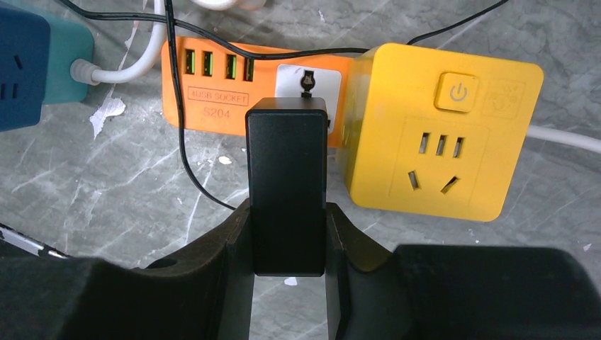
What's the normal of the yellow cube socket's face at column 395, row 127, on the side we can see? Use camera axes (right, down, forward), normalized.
x=-0.04, y=0.29, z=-0.96
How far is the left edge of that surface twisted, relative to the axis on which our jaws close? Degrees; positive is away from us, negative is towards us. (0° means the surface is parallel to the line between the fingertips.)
1
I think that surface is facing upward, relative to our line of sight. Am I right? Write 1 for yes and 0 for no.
0
